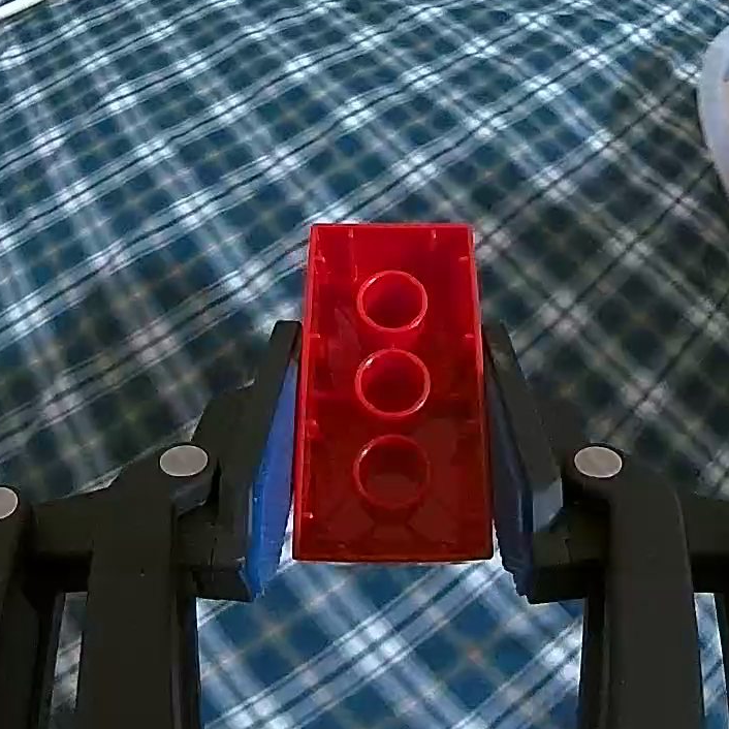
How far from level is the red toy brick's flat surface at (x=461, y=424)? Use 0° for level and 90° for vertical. 8 degrees
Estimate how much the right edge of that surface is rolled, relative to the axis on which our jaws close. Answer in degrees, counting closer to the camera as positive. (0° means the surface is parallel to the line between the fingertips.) 3
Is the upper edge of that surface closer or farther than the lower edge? Farther
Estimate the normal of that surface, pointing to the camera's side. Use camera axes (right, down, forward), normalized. x=-0.08, y=-0.28, z=-0.96
